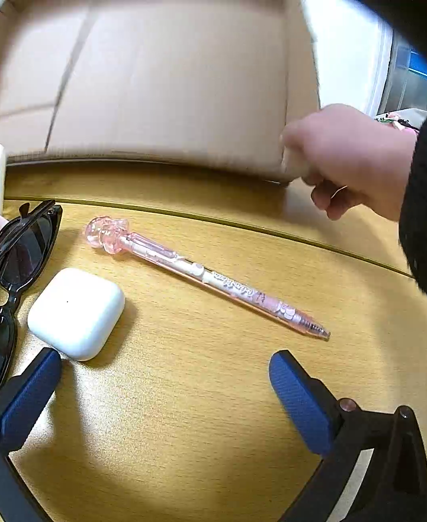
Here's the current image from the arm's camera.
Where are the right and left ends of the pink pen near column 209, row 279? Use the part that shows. column 330, row 336 and column 86, row 225
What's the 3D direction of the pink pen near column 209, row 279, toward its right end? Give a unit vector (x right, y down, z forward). x=0.91, y=0.40, z=-0.07
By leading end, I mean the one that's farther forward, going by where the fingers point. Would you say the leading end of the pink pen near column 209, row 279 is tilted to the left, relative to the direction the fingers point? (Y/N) Y
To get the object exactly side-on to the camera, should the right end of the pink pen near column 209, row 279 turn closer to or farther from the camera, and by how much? Turn it farther from the camera by 4°.
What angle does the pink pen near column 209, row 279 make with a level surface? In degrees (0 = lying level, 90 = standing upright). 3°.
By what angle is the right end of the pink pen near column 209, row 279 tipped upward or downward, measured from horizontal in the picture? Down by 25°.
